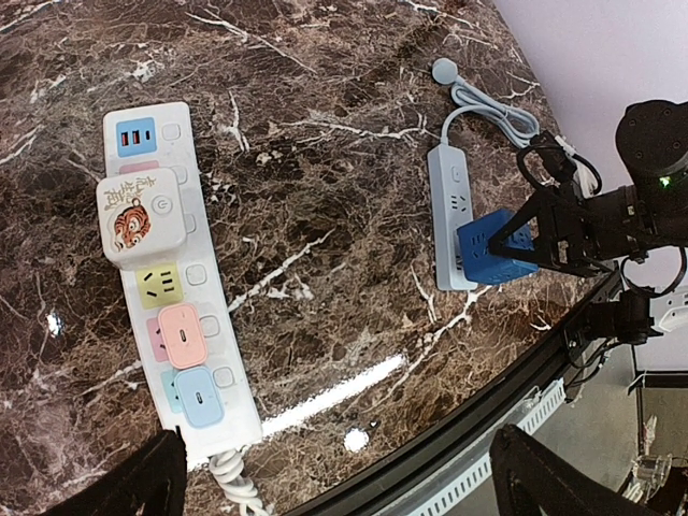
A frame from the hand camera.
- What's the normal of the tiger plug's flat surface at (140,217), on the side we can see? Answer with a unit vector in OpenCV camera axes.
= (0.43, -0.15, -0.89)
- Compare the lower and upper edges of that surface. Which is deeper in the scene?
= Upper
